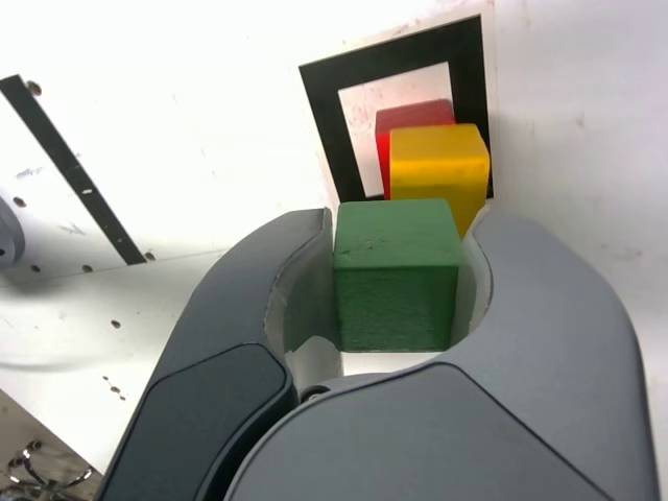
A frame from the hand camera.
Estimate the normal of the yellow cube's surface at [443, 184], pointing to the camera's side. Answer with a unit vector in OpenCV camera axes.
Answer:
x=-0.13, y=0.55, z=-0.82
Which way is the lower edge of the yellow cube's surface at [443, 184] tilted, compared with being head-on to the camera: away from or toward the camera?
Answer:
Away
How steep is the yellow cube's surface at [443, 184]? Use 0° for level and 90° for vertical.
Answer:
3 degrees
